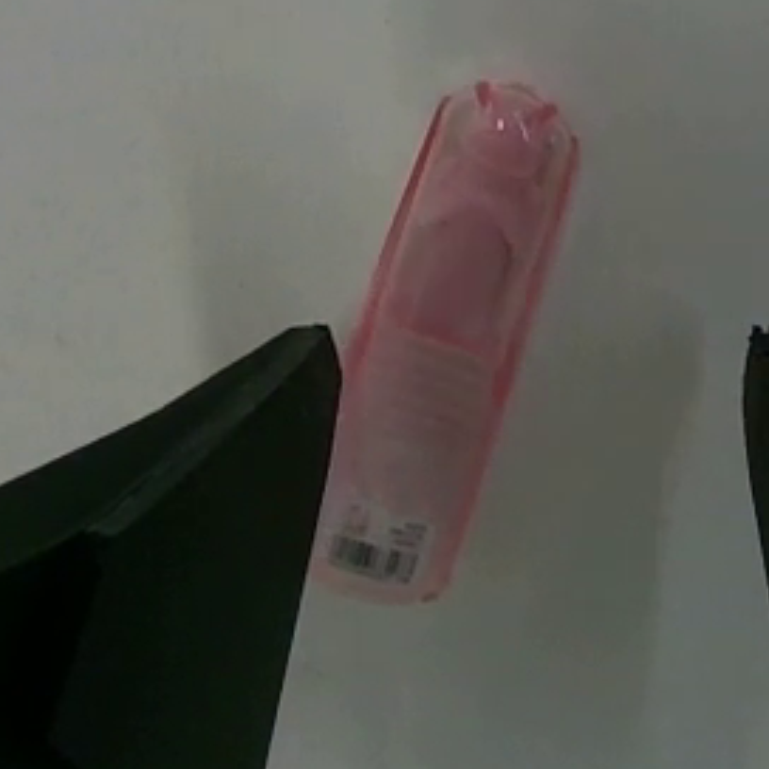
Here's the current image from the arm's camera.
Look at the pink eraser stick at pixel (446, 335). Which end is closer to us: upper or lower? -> upper
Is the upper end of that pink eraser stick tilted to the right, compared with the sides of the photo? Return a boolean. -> true
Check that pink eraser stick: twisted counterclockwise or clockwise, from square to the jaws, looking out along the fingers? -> CW
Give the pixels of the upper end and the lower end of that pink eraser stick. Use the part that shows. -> (525, 88) and (362, 597)
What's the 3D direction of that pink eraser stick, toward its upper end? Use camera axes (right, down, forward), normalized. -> (0.26, -0.87, -0.43)
